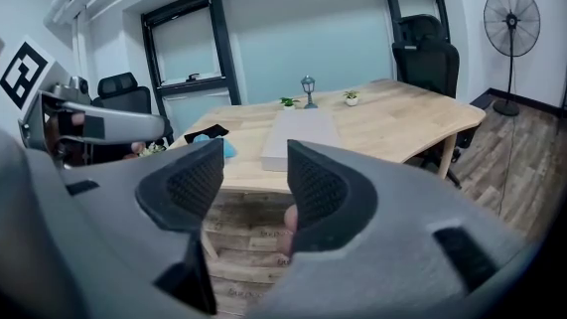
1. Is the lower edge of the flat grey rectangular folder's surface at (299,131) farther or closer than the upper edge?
closer
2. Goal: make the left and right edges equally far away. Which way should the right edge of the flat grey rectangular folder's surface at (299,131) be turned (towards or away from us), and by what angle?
turn it 8° away from us
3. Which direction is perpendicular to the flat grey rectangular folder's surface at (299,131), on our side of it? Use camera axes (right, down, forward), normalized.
x=-0.09, y=-0.76, z=-0.65
